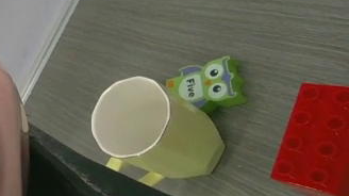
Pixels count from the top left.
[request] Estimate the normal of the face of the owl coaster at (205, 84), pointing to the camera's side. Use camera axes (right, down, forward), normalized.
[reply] [-0.51, -0.34, -0.79]
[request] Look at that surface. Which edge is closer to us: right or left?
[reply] Right.
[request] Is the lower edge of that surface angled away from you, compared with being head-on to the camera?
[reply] No.
